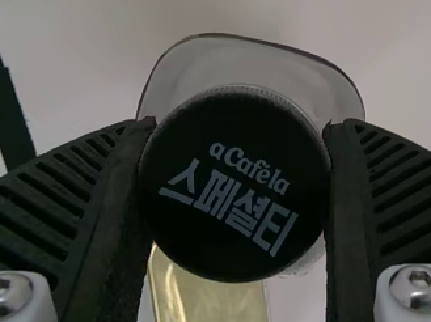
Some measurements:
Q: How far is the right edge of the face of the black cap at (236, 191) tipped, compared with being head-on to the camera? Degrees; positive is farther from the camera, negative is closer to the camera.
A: -5
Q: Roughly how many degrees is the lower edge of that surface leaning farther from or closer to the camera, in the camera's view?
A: Farther by 14 deg
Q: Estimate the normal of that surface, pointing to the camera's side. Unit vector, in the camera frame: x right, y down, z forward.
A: x=-0.13, y=0.18, z=-0.97
